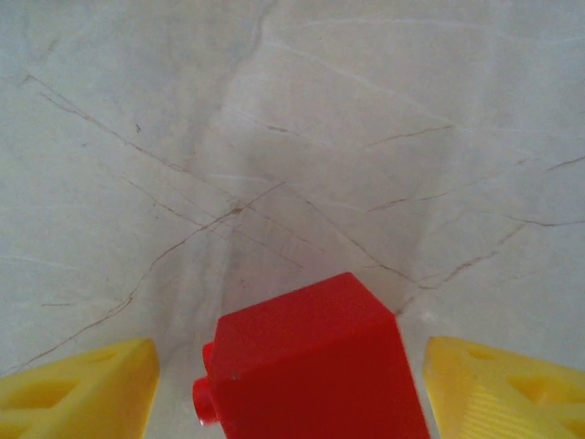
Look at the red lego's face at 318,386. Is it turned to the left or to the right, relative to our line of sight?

to the right

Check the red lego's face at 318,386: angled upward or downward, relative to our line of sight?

downward

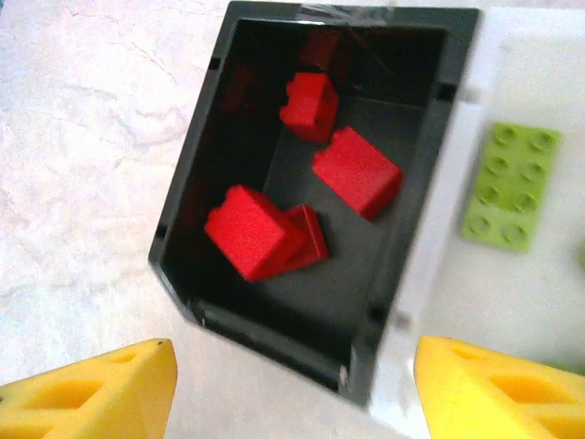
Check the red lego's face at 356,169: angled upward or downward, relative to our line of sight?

upward

